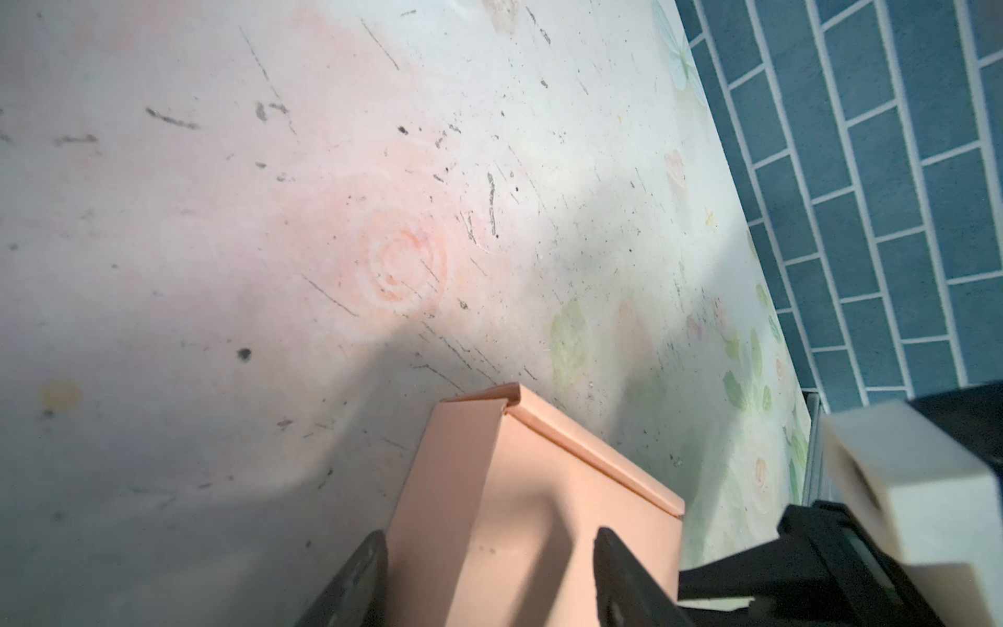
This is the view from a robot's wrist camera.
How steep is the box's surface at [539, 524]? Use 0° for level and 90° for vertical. 0 deg.
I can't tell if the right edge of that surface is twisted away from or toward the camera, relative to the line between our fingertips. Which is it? Away.
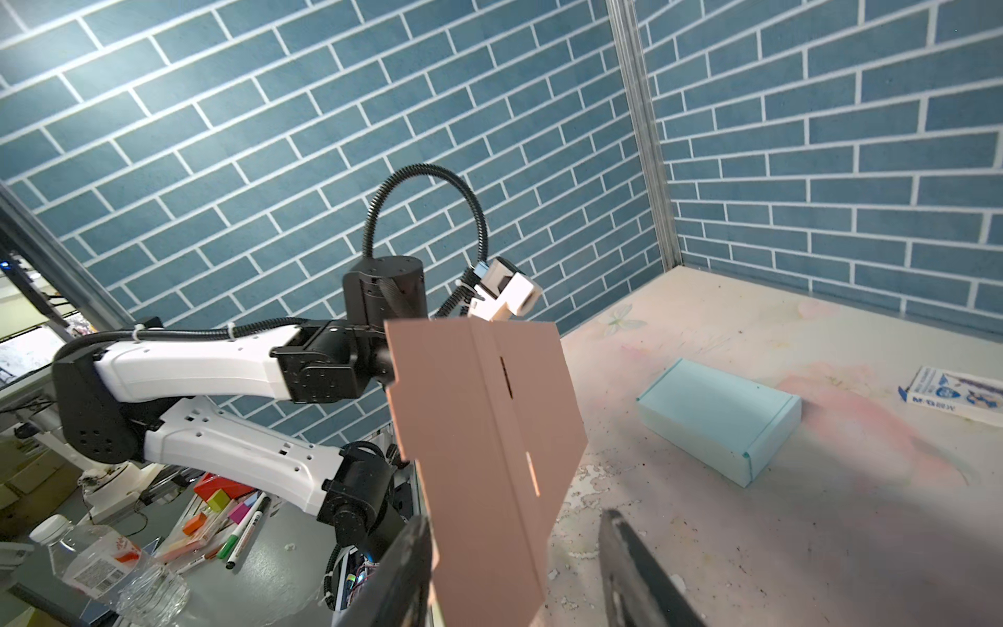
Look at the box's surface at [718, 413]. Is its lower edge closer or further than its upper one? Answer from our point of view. Closer.
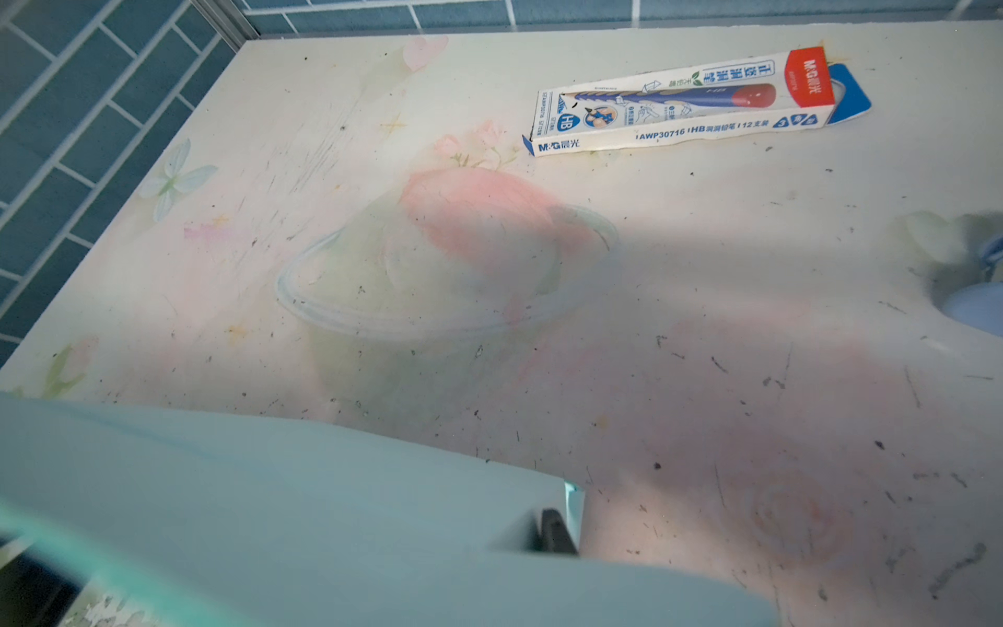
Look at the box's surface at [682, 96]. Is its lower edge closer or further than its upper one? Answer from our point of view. Closer.
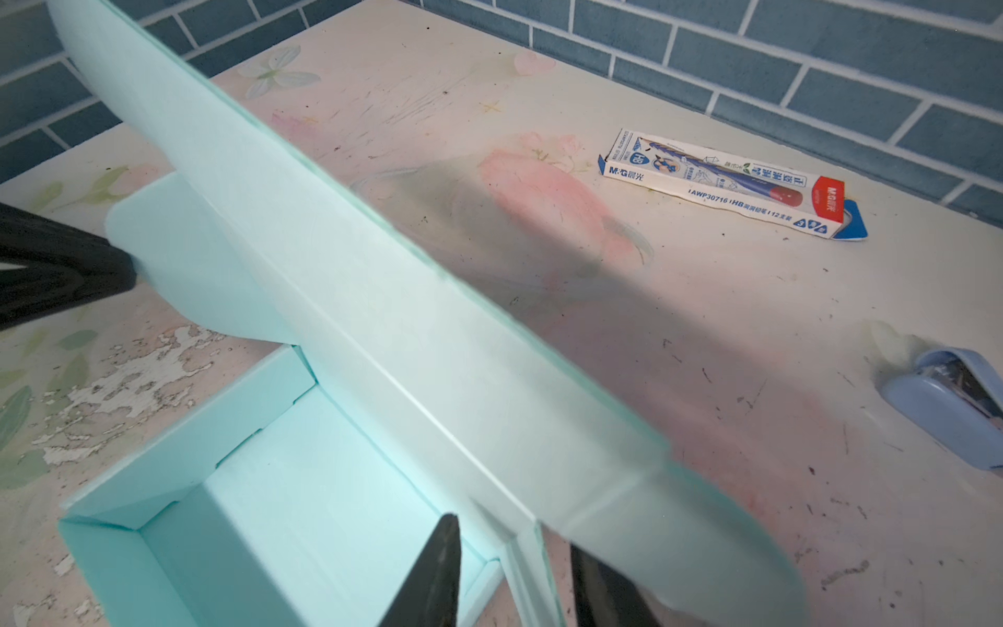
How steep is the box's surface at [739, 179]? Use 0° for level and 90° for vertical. 2 deg.
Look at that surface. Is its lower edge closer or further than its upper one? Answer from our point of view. Closer.
